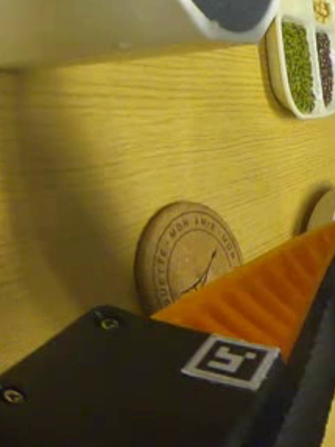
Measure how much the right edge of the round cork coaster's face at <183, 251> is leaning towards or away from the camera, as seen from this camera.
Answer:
away by 53 degrees
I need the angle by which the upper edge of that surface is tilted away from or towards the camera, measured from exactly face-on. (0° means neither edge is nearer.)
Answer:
away by 6 degrees
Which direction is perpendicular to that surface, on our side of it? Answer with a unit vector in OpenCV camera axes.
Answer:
(0.78, -0.08, -0.62)
